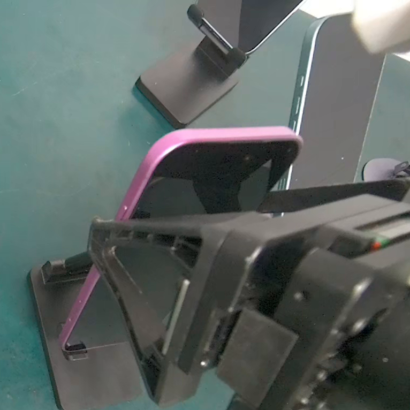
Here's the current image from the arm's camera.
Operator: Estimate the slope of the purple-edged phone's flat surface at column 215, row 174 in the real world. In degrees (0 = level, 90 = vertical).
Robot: 72°.
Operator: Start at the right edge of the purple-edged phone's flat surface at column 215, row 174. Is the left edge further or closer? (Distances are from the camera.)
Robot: Closer.
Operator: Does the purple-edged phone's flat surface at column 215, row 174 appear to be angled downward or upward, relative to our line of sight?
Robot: Down.
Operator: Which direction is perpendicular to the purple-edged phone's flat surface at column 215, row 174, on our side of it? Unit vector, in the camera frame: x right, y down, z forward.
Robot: [0.52, 0.67, -0.53]
